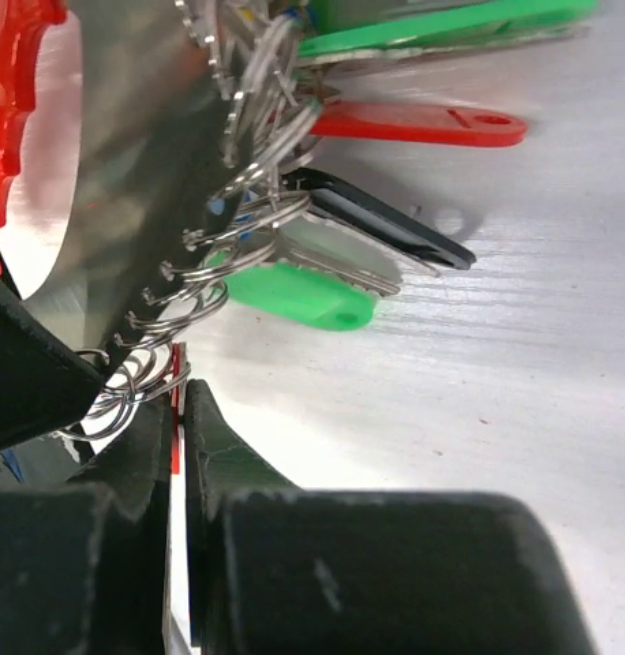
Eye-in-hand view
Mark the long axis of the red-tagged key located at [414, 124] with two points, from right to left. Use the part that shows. [527, 131] and [313, 117]
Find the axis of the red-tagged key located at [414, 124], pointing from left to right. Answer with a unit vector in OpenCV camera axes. (0.97, 0.20, -0.15)
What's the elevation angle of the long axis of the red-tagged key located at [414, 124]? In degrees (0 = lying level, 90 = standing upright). 2°.
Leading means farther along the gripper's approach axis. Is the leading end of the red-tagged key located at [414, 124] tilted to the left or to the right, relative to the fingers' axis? Left.
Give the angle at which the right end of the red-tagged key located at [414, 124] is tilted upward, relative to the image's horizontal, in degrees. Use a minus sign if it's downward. -4
